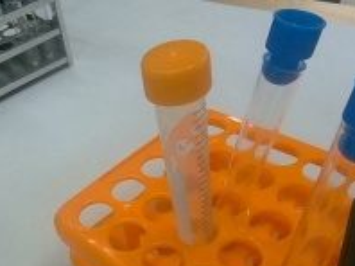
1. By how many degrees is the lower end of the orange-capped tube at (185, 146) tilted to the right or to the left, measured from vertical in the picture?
7° right
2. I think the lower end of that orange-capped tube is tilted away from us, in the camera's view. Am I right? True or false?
true
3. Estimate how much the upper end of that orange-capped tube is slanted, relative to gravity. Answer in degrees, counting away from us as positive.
-4
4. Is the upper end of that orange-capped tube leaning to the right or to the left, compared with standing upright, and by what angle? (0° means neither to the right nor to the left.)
4° left
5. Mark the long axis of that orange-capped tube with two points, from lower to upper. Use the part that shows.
(197, 244) and (172, 41)
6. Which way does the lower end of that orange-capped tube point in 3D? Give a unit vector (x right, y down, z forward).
x=0.12, y=0.77, z=0.63
